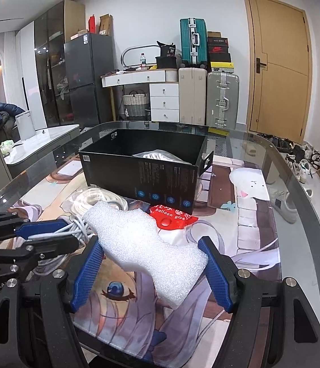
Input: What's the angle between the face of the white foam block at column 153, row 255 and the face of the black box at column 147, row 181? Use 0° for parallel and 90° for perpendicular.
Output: 76 degrees
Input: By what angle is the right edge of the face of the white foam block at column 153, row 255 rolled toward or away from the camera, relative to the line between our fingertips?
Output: 7 degrees toward
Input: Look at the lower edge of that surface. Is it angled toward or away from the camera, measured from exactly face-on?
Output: Toward
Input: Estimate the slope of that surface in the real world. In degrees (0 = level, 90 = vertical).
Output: 14 degrees
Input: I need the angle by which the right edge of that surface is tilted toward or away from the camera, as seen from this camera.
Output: 6 degrees toward
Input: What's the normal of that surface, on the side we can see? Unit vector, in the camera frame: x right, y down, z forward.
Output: (-0.08, -0.68, -0.73)
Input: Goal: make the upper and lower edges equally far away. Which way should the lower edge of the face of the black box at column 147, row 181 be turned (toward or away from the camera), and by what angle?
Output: Turn it 34 degrees toward the camera
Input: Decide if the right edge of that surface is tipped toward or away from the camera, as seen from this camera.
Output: Toward
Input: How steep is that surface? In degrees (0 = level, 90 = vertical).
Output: 90 degrees
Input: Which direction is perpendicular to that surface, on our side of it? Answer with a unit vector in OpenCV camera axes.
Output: (-0.32, 0.53, -0.79)
